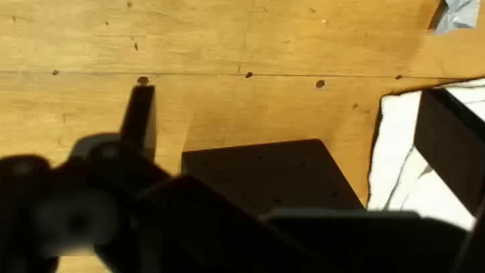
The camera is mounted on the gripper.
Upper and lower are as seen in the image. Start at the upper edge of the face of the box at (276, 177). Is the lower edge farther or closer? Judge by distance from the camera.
Closer
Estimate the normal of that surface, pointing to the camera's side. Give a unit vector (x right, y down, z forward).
(0.07, -0.81, -0.58)
